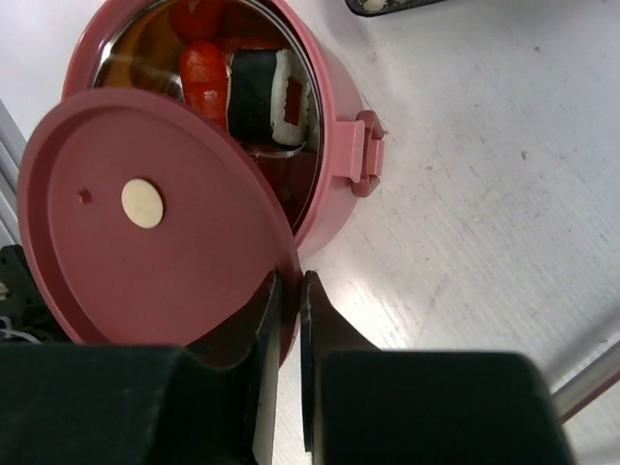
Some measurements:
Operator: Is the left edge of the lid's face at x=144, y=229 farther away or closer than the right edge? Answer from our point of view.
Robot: farther away
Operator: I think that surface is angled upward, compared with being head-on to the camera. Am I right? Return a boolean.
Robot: false
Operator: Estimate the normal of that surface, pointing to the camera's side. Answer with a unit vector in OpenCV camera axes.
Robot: (-0.33, 0.28, -0.90)
